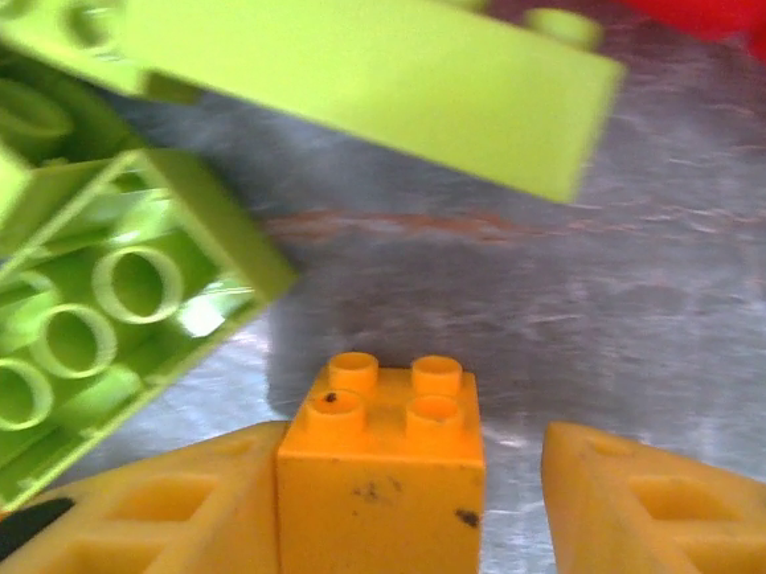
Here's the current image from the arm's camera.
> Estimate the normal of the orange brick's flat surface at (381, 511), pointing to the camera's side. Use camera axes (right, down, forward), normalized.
(-0.12, 0.25, -0.96)
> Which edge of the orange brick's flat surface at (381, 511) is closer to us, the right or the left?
Right
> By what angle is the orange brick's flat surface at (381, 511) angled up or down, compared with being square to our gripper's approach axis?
16 deg up
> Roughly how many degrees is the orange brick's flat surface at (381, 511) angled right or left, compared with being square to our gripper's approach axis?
3 deg left
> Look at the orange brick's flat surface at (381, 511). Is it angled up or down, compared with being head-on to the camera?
Down
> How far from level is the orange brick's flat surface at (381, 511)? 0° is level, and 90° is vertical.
1 deg
